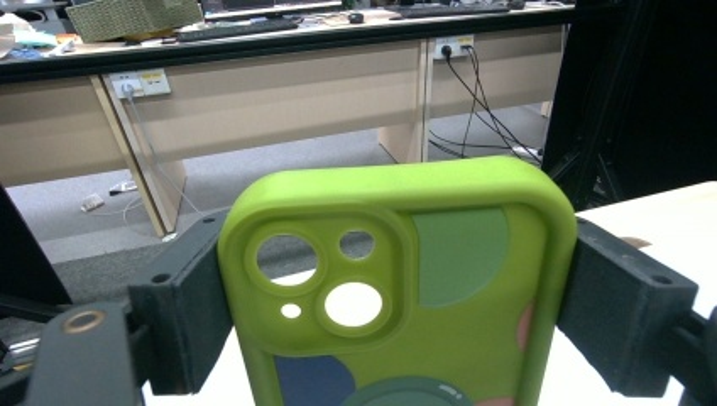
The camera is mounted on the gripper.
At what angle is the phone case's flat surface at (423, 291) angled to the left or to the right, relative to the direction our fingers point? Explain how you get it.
Normal (right, down, forward): [0.01, 0.31, -0.95]
Fingers: [0.00, -0.30, 0.95]
Result: 0 degrees

